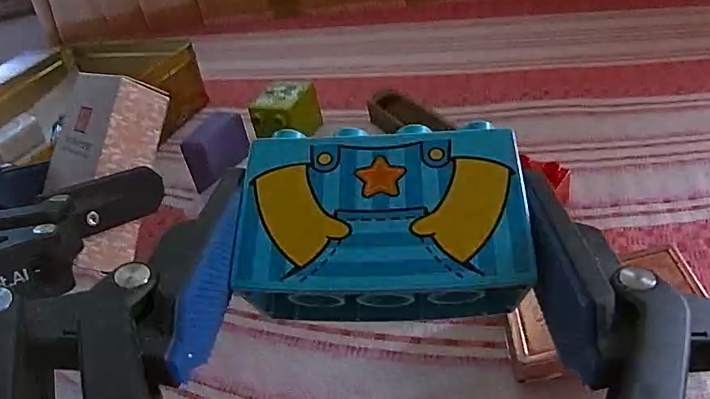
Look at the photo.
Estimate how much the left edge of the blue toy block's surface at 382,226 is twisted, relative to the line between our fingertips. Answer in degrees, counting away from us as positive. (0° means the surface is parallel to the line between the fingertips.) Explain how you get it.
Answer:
Normal (right, down, forward): [-0.13, -0.38, -0.92]
Line between the fingertips: [1.00, 0.01, -0.05]
Result: 5
